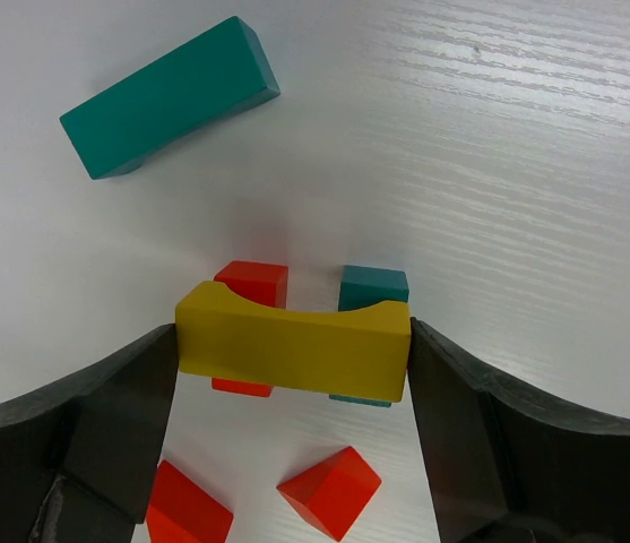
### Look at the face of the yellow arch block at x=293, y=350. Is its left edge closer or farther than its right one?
Farther.

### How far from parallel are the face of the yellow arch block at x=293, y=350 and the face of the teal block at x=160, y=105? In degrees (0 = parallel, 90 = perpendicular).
2 deg.

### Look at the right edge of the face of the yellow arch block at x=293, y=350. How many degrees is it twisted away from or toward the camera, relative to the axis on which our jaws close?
Toward by 8 deg.

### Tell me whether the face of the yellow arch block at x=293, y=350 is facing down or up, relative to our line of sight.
Down.

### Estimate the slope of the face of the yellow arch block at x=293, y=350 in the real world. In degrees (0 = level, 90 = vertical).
0 deg.

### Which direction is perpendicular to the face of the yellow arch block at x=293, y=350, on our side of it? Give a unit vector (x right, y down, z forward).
(-0.13, 0.28, -0.95)

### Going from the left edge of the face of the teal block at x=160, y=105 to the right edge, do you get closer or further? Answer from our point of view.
Closer.

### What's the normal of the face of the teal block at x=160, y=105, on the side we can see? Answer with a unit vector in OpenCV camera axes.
(-0.10, 0.30, -0.95)

